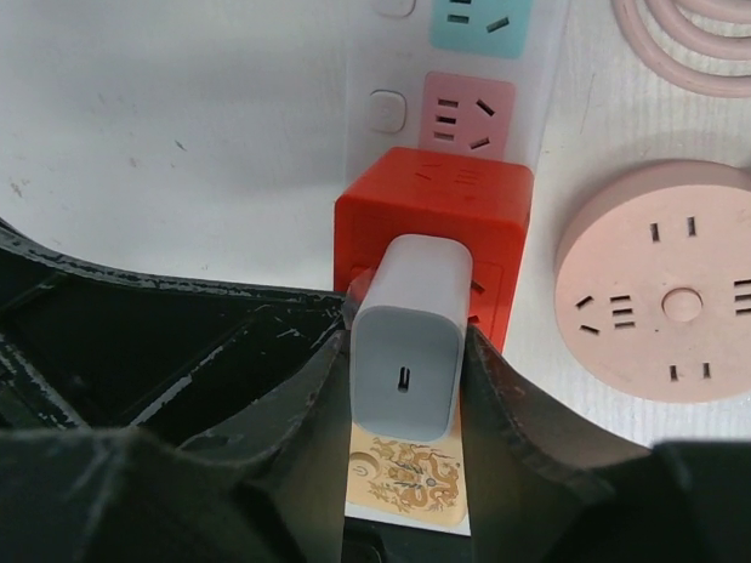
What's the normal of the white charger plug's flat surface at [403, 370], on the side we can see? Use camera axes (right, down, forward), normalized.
[-0.23, 0.40, -0.89]
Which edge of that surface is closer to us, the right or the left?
right
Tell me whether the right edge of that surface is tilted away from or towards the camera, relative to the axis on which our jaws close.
towards
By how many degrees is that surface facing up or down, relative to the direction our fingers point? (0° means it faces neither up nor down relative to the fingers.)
27° up
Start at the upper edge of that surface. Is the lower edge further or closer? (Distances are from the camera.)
further
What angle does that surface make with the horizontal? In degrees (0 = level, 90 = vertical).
8°
